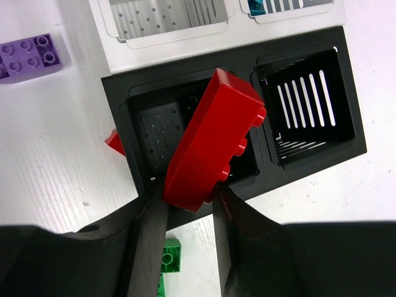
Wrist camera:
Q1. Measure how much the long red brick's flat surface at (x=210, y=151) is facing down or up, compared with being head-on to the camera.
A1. Down by 28°

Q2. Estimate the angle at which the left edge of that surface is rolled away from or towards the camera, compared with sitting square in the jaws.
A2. Away by 1°

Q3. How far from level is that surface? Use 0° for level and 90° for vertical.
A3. 29°

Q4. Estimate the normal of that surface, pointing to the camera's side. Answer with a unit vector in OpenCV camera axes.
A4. (-0.02, 0.46, -0.89)

